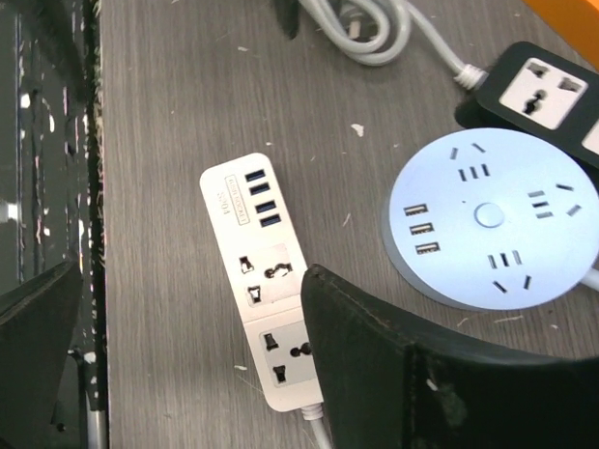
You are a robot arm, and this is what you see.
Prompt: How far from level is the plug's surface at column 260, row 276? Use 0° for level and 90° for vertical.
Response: 1°

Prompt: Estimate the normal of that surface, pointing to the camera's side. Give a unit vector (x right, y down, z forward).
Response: [0.06, -0.16, -0.99]

